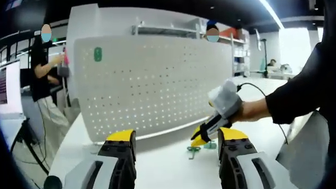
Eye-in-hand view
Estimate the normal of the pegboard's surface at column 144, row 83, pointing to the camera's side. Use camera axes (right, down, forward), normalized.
(0.42, 0.22, -0.88)
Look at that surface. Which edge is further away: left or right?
right
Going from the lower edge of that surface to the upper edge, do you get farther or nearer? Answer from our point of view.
nearer
